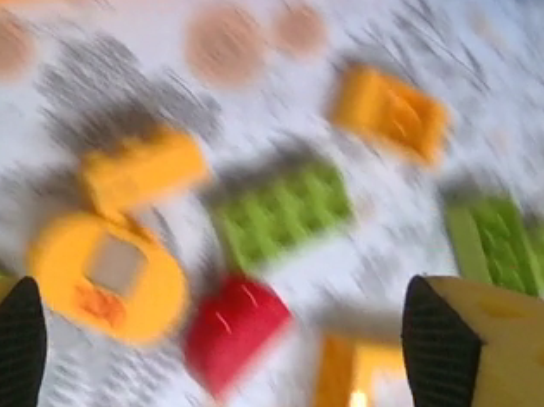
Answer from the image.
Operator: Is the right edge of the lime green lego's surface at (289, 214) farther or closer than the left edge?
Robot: farther
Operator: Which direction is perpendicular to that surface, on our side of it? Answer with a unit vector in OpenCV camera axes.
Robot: (0.44, 0.06, -0.90)
